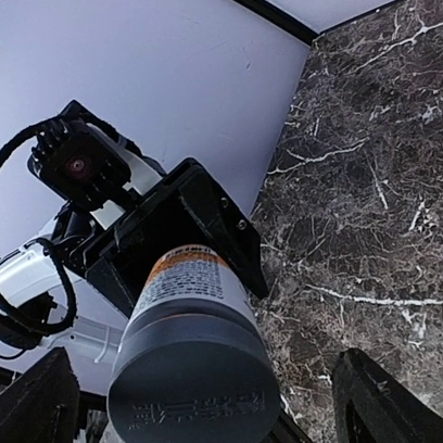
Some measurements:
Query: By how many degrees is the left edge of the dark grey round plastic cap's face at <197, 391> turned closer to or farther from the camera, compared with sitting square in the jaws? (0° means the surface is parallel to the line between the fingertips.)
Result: Closer to the camera by 3 degrees.
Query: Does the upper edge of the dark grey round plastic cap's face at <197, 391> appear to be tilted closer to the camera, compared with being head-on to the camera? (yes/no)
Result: Yes.
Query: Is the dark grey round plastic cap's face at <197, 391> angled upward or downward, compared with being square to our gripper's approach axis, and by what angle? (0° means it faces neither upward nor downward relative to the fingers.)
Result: Upward by 22 degrees.
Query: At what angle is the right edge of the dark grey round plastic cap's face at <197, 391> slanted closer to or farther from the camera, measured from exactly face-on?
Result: Farther from the camera by 2 degrees.
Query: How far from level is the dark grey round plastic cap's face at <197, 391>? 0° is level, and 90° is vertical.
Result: 75 degrees.
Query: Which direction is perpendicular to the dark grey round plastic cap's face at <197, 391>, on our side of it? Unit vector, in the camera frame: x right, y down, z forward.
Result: (0.09, 0.17, -0.98)
